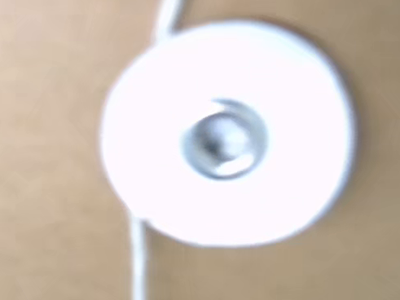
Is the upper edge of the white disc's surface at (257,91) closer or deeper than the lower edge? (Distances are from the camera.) closer
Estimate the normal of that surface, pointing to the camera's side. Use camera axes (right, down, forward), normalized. x=0.00, y=0.39, z=-0.92
